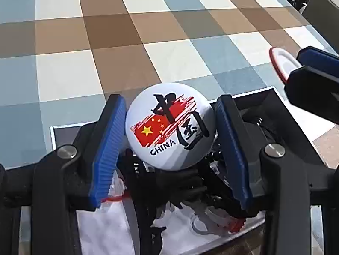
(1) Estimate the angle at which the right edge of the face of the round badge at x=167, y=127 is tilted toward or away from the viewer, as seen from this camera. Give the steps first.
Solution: Normal (right, down, forward): (0.02, -0.20, -0.98)
Result: away by 1 deg
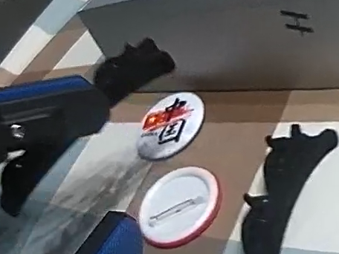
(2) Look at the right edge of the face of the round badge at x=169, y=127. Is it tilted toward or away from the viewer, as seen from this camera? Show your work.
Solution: Normal (right, down, forward): (-0.53, -0.59, -0.61)
Result: toward
